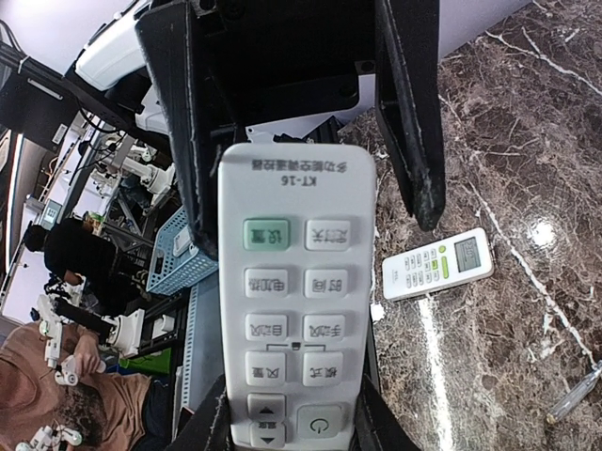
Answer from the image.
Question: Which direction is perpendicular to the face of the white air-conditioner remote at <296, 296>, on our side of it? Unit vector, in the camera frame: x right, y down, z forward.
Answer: (0.03, 0.08, -1.00)

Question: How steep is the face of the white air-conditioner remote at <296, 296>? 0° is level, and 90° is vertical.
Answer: 56 degrees

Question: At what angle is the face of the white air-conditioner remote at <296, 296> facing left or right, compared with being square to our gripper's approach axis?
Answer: 0 degrees

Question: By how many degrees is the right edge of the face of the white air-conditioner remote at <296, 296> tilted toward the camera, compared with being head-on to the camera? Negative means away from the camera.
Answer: -1

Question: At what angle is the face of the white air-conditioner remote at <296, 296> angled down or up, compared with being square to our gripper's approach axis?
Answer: 21 degrees up

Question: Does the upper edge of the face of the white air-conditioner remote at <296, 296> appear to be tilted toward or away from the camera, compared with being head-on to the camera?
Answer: toward

